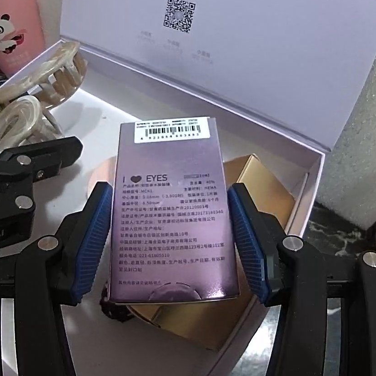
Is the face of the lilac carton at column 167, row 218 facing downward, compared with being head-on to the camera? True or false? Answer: false
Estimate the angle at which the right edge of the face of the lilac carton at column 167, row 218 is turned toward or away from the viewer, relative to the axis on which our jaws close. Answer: toward by 2 deg
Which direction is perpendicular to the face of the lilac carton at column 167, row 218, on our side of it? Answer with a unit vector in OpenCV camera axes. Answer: x=0.01, y=-0.47, z=-0.88
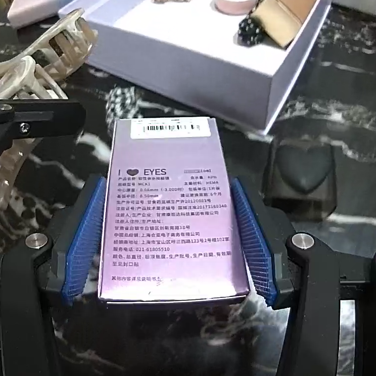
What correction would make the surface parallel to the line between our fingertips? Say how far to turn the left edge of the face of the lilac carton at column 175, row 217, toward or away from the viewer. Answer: 0 deg
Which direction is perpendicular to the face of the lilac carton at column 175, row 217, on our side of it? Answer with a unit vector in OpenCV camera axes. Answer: x=0.04, y=-0.56, z=-0.83
